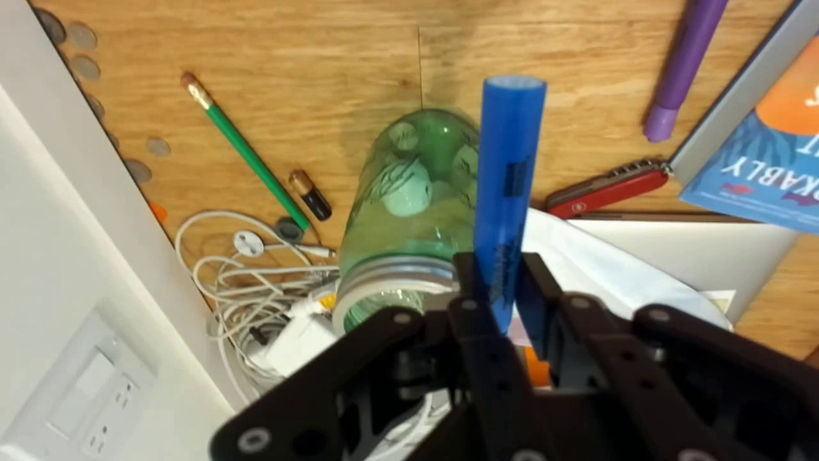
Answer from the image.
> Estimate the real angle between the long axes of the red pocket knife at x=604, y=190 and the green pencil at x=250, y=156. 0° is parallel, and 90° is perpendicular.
84 deg
